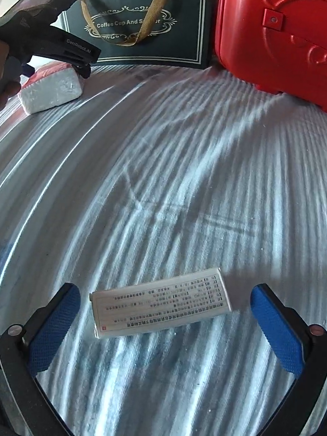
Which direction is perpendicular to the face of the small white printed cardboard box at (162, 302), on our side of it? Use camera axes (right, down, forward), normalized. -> (0.01, -0.54, -0.84)
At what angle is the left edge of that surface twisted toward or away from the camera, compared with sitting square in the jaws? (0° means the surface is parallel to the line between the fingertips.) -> toward by 1 deg
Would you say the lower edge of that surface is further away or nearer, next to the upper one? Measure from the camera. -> nearer
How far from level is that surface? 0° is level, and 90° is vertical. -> 2 deg
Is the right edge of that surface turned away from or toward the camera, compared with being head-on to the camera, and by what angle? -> 0 deg
